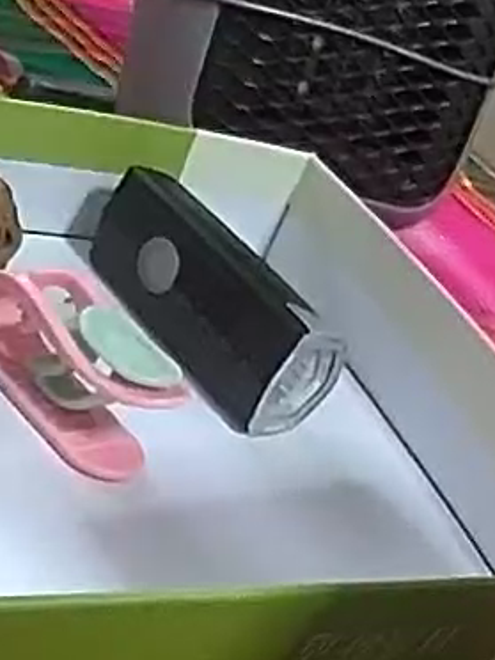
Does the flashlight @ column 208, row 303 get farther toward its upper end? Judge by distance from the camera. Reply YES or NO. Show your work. Ends: upper column 106, row 190; lower column 306, row 419
Axis, lower to upper (right, down, forward): [-0.57, -0.66, 0.50]
Result: YES
